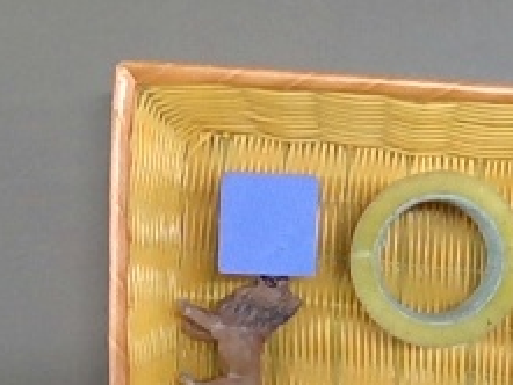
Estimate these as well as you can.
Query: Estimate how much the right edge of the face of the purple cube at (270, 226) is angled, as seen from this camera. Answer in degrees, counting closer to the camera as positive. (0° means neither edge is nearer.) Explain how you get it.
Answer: Normal (right, down, forward): [-0.04, -0.05, -1.00]
Result: 1
